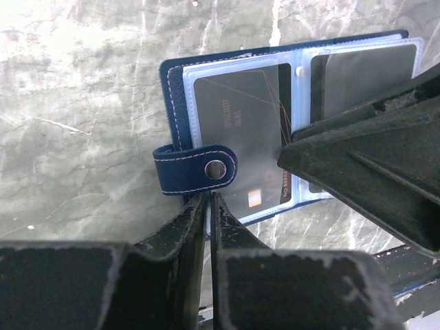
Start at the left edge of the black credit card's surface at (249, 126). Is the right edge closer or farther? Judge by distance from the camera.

farther

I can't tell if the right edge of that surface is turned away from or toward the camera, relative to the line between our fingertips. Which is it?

away from the camera

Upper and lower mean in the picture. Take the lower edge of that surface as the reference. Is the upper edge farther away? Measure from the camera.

no

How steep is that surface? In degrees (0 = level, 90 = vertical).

2°

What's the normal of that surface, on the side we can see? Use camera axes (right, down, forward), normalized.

[0.35, 0.33, -0.88]

